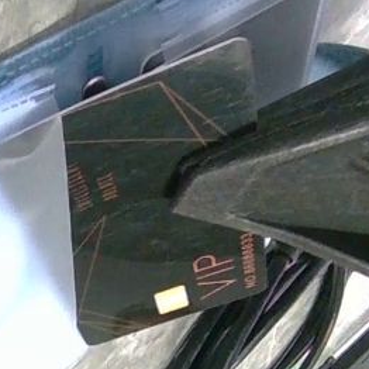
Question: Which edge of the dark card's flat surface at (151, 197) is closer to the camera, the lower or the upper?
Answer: the upper edge

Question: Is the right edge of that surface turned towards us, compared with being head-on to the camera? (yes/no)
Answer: no

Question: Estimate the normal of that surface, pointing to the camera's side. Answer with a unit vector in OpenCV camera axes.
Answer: (0.35, 0.52, -0.78)

